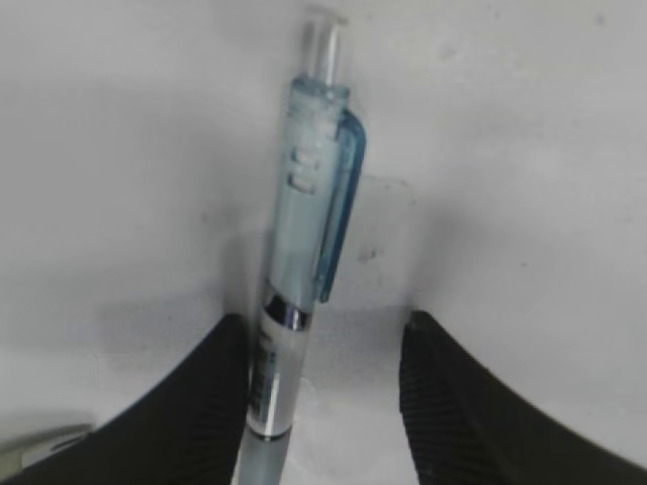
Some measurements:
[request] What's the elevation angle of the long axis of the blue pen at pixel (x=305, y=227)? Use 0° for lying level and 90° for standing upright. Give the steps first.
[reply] Ends: lower (x=266, y=445); upper (x=344, y=13)
Axis, upper to lower (right, down, forward): x=-0.18, y=0.90, z=0.39
Up: x=0.06, y=0.49, z=-0.87
Result: 5°.
